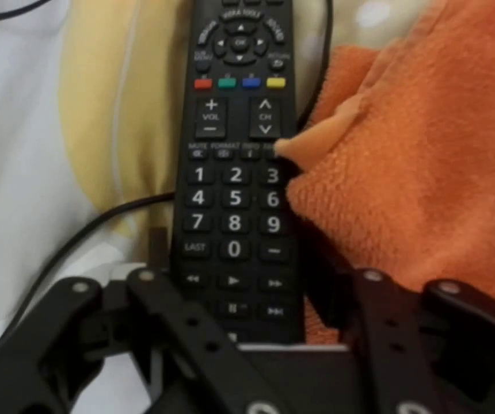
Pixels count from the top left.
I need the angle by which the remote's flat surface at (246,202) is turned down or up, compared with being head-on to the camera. 18° up
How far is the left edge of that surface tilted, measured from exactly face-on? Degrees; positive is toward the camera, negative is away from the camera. 5
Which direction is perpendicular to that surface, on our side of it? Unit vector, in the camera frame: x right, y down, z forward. (0.08, -0.30, -0.95)
